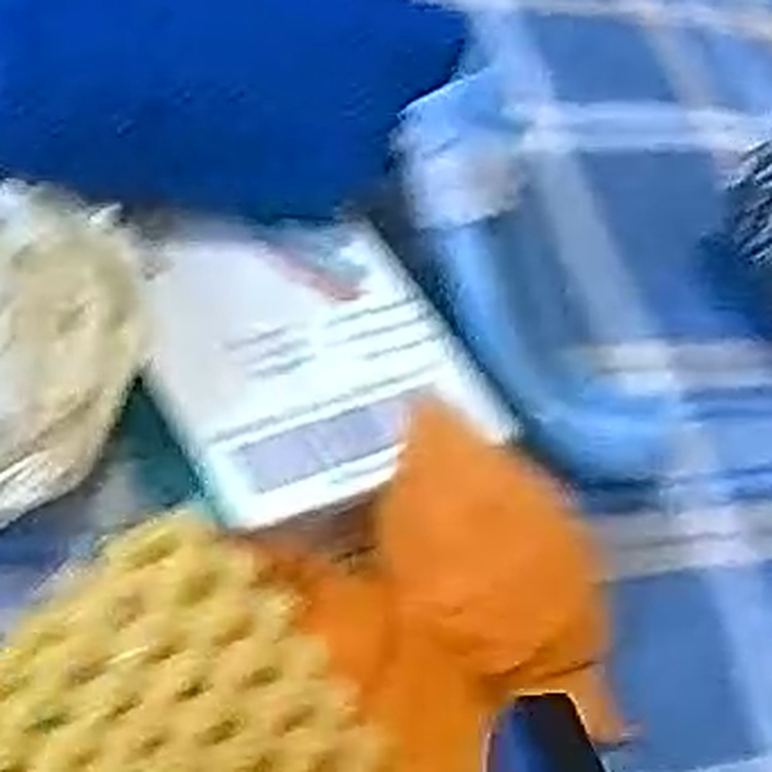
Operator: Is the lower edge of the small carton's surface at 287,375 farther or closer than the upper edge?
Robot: Closer.
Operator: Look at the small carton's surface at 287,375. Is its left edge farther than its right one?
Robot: No.
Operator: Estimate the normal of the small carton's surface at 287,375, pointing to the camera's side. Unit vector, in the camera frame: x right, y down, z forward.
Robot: [0.26, -0.62, -0.74]
